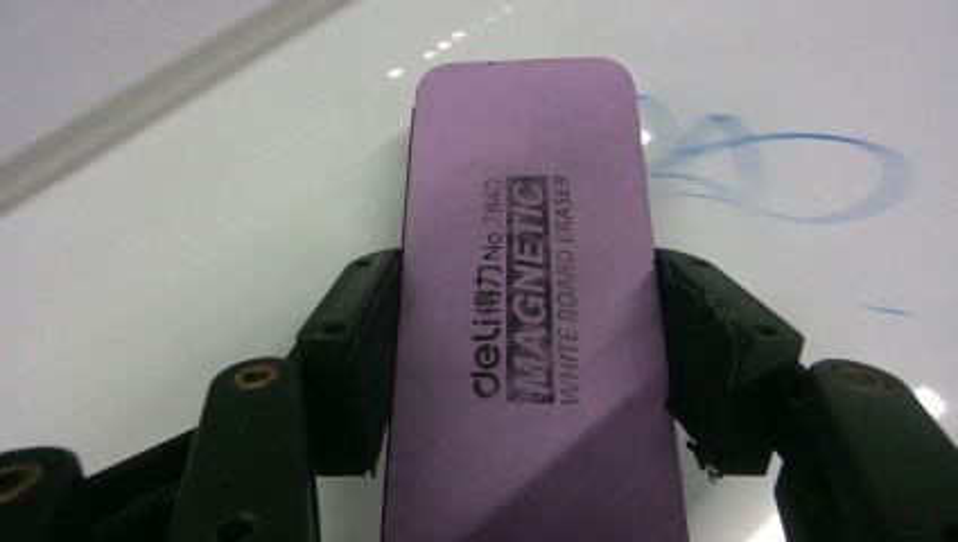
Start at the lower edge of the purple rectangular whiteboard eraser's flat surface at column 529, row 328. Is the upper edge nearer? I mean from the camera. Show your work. Normal (right, down, forward): (-0.05, -0.33, -0.94)
Result: nope
